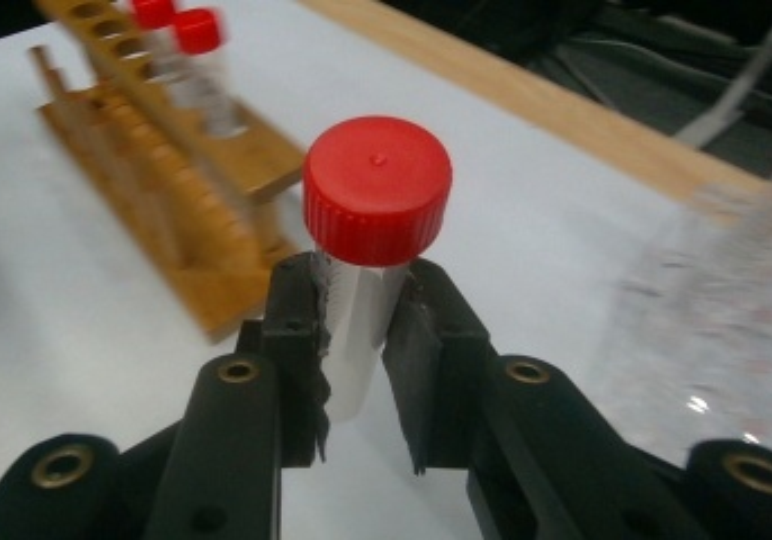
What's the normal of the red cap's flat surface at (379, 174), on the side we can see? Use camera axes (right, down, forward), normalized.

x=0.10, y=-0.52, z=-0.85

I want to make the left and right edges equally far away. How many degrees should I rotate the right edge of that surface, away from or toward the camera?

Turn it 6 deg toward the camera.

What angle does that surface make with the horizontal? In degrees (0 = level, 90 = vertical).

7 deg.

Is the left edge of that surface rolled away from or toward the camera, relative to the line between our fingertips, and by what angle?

3 deg away from the camera.

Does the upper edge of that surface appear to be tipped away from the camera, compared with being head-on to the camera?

Yes.

